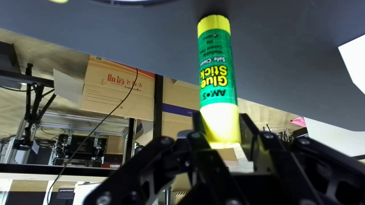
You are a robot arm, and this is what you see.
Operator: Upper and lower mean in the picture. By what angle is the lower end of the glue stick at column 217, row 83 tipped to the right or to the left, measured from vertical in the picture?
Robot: To the right by 4 deg.
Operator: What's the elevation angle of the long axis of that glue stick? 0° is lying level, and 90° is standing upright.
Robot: 82 deg.
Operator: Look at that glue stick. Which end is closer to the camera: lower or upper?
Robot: The lower end.
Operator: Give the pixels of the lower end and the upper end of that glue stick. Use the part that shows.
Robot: column 221, row 148 and column 212, row 15
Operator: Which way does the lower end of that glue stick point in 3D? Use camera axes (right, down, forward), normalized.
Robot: x=0.01, y=0.95, z=-0.33
